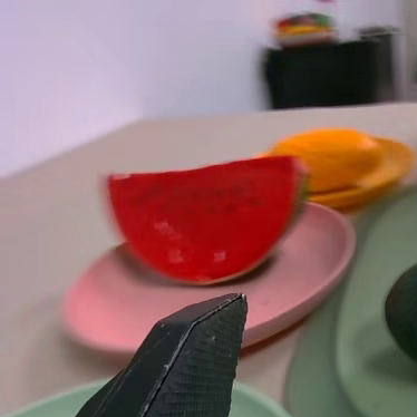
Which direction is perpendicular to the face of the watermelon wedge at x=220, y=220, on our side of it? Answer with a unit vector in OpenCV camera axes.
[-0.48, -0.06, -0.87]
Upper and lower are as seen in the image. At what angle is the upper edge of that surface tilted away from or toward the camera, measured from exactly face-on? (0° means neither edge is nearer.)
3° away from the camera
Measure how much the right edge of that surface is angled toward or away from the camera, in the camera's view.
28° toward the camera
